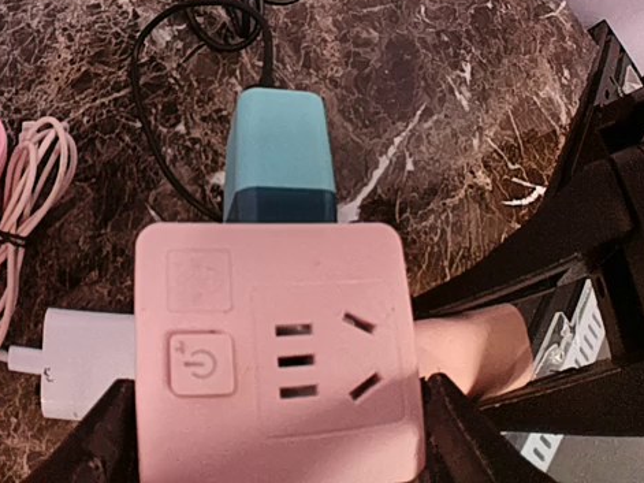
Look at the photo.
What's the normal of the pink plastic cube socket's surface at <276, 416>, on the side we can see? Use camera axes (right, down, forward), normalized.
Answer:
(0.31, -0.29, -0.90)
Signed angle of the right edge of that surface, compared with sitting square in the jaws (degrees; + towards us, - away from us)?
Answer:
-14
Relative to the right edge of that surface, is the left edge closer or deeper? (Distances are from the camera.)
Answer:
Closer
